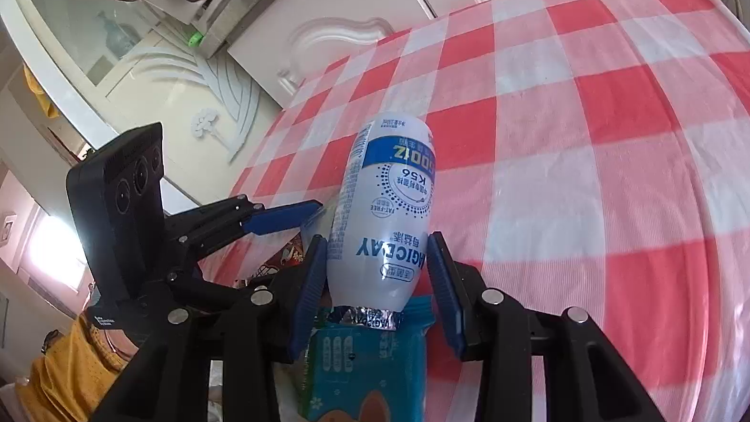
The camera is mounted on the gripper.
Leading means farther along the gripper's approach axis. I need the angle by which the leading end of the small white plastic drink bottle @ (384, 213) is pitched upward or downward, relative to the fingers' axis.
Up by 45 degrees.

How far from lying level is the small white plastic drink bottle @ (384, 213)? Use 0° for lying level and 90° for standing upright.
5 degrees.

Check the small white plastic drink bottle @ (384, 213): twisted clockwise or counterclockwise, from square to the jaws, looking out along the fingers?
CW.

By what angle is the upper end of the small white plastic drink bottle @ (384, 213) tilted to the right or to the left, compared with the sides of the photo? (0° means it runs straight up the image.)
Right by 11 degrees.

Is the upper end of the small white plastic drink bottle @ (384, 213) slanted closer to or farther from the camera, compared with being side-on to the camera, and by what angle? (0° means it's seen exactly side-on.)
Farther by 24 degrees.

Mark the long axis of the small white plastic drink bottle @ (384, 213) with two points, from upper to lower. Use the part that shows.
(403, 113) and (363, 312)

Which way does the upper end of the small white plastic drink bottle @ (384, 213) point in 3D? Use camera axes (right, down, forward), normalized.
[0.19, -0.91, 0.37]

